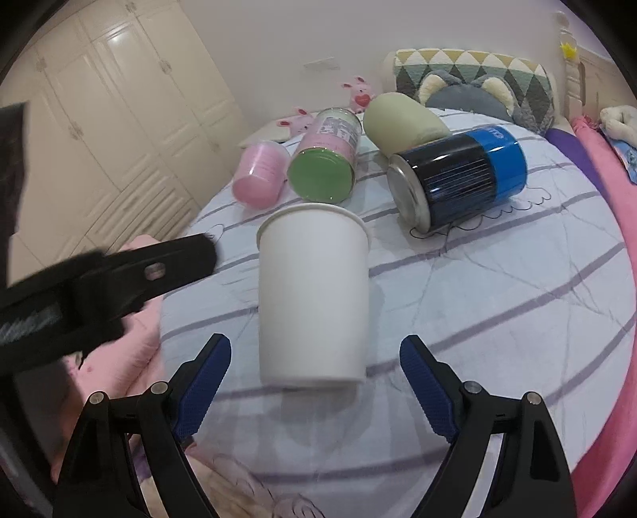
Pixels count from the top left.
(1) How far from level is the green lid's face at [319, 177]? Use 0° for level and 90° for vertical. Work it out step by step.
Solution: Normal (right, down, forward): [-0.18, 0.72, -0.67]
Up: [-0.33, -0.63, -0.70]
Result: 86 deg
